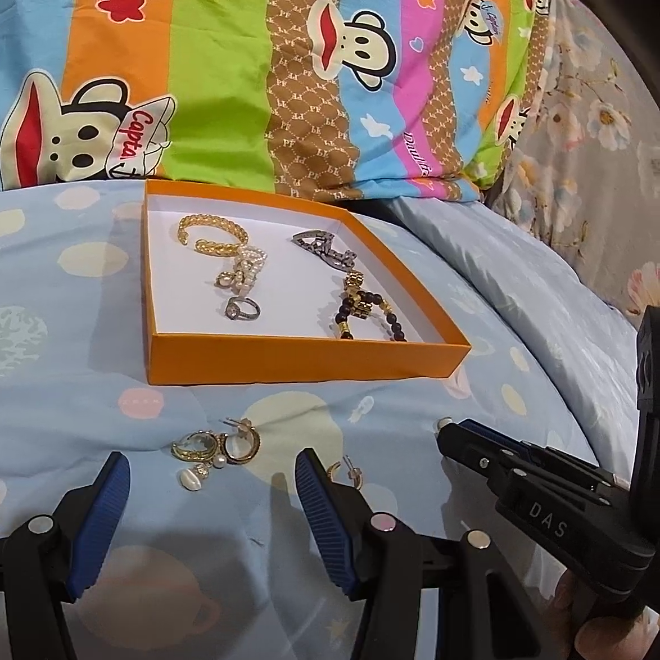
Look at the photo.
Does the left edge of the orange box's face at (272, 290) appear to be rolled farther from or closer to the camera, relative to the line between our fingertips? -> Closer to the camera
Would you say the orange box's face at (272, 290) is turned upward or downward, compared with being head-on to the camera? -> Upward
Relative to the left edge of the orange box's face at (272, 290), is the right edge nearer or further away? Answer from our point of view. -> Further away
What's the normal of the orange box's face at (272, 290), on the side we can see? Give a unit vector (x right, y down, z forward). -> (0.41, -0.72, -0.56)
